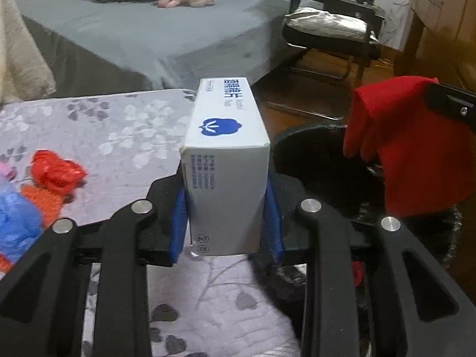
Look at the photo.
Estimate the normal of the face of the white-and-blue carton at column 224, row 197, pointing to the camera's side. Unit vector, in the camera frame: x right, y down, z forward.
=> (0.05, 0.54, -0.84)
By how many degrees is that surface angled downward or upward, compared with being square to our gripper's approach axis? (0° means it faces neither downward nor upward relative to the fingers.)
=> 2° up
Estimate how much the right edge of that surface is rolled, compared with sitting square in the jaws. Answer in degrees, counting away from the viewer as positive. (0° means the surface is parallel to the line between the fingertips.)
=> 0
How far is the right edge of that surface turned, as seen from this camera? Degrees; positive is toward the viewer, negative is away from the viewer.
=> -1
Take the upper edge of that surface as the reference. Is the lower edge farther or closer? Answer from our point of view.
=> farther
